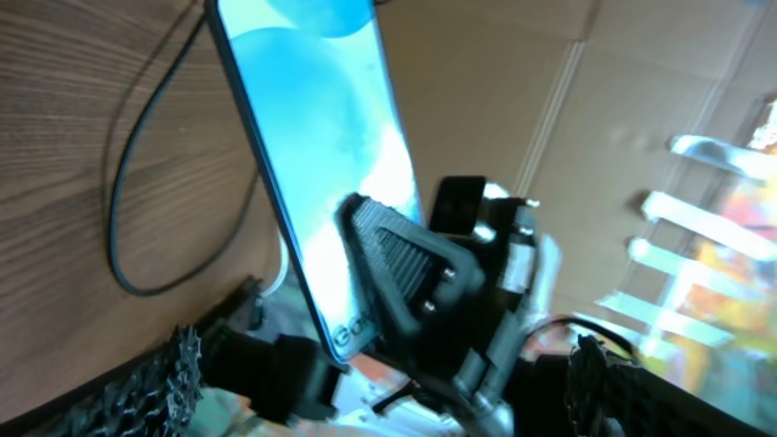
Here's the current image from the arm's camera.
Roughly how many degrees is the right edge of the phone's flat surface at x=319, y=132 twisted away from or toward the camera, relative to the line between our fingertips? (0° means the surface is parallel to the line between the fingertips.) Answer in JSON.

{"direction": "away", "degrees": 45}

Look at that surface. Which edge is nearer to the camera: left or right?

Left

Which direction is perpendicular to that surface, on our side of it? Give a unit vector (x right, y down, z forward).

[0.70, 0.09, -0.71]

